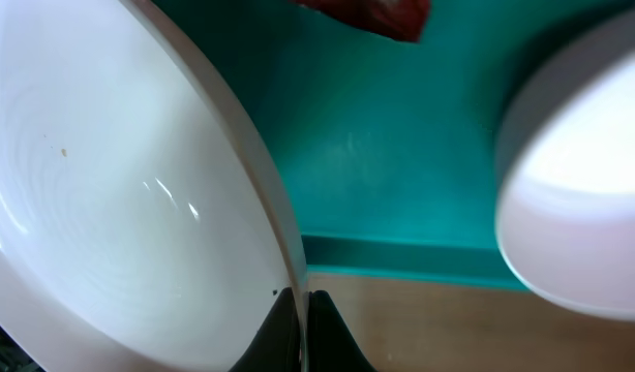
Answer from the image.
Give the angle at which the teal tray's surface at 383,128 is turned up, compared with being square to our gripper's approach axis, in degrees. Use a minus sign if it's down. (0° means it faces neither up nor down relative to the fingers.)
-10

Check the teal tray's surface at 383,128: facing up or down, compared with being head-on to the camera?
Down

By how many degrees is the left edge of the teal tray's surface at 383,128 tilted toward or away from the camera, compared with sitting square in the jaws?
Away by 8 degrees

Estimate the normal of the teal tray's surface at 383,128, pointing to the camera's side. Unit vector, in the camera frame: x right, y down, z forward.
(-0.12, 0.58, -0.80)

